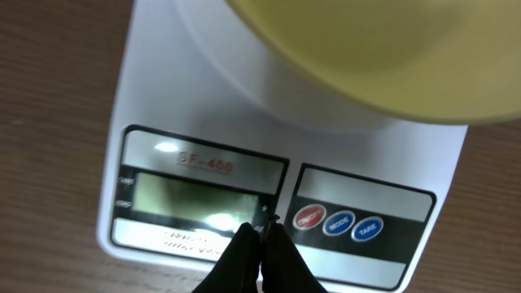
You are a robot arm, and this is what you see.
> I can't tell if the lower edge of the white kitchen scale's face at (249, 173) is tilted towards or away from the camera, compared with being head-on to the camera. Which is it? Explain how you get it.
Normal (right, down, forward): [0.07, 0.22, -0.97]
Result: away
